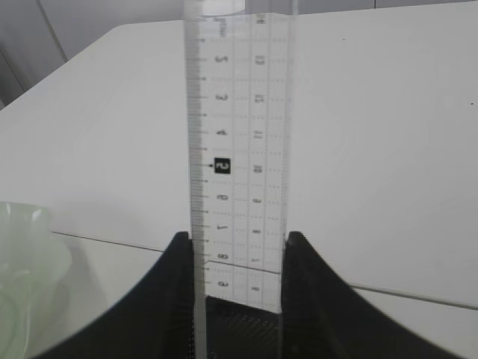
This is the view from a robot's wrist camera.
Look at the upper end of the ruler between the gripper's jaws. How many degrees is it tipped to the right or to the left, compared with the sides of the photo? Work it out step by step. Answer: Ends: upper (240, 0); lower (243, 357)
Result: 0 degrees
